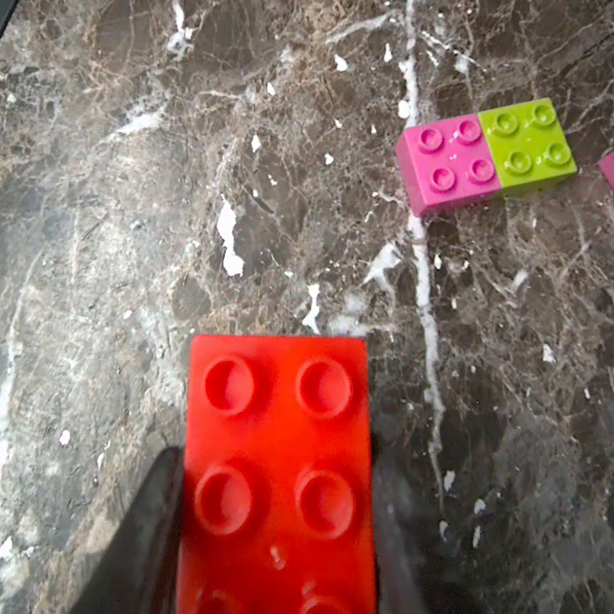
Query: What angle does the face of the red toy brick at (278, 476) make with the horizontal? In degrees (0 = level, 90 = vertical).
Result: 1 degree.
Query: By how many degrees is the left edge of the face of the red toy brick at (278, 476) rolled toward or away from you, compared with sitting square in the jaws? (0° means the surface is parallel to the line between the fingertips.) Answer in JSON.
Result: {"direction": "away", "degrees": 2}
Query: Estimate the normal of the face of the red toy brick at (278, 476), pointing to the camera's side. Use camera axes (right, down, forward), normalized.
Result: [0.04, -0.09, -1.00]
